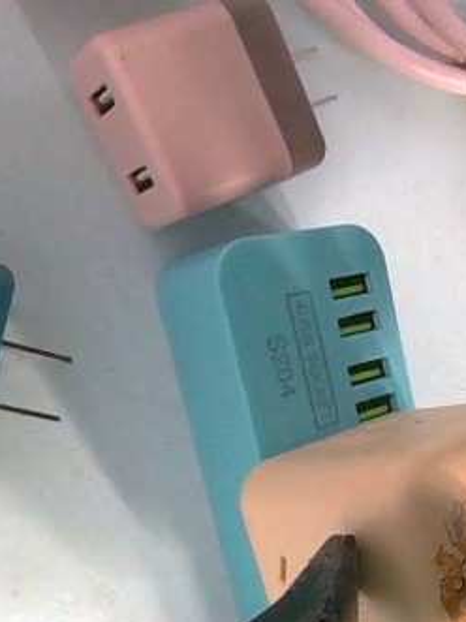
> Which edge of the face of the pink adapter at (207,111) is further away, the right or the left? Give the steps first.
Normal (right, down, forward): (0.37, -0.07, -0.93)
Result: Right.
